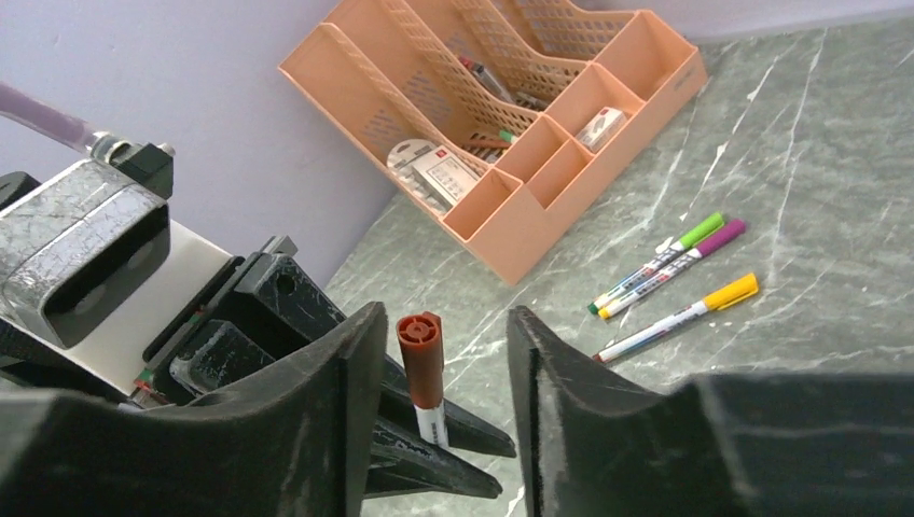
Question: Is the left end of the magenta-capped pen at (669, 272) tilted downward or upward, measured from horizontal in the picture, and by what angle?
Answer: downward by 34 degrees

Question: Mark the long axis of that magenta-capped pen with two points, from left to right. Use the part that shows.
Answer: (601, 317) and (744, 222)

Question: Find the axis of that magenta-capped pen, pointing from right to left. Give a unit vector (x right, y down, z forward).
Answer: [-0.78, 0.58, 0.24]

